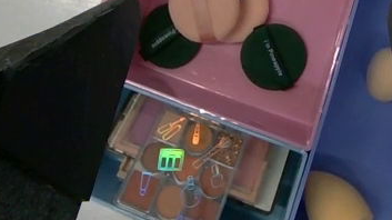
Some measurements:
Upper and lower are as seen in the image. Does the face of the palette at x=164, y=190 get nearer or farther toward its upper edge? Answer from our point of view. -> Farther
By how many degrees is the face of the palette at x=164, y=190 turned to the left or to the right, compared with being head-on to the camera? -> 10 degrees to the left
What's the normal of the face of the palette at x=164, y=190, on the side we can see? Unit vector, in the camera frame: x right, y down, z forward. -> x=-0.11, y=-0.30, z=-0.95
